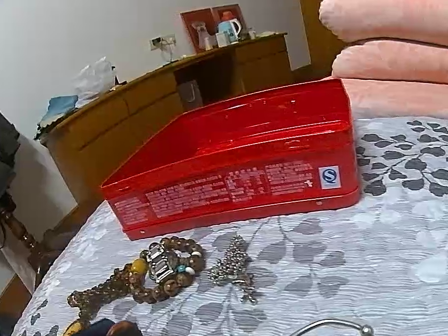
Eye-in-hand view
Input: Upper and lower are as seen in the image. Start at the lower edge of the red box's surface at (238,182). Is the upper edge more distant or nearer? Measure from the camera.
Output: nearer
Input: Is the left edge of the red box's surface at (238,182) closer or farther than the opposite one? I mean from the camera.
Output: farther
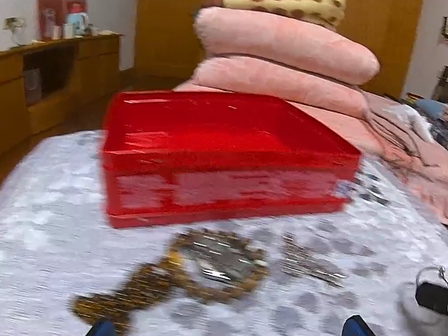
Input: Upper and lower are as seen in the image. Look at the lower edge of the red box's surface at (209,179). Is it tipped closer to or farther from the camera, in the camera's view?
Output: farther
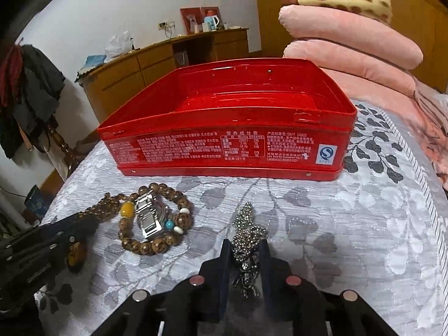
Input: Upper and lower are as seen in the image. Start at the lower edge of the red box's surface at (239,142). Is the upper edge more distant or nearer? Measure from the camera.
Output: nearer
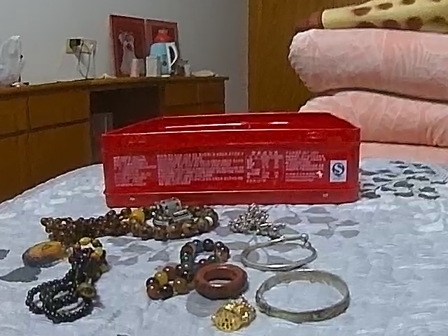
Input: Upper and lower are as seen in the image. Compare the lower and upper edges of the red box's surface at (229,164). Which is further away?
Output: lower
